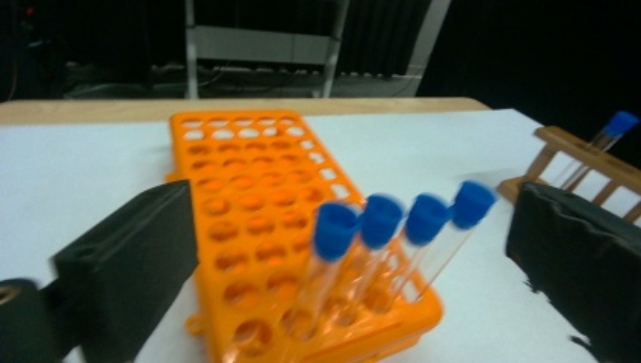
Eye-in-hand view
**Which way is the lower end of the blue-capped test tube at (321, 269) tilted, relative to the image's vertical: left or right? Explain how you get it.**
Ends: lower (296, 339); upper (344, 204)
Result: Left.

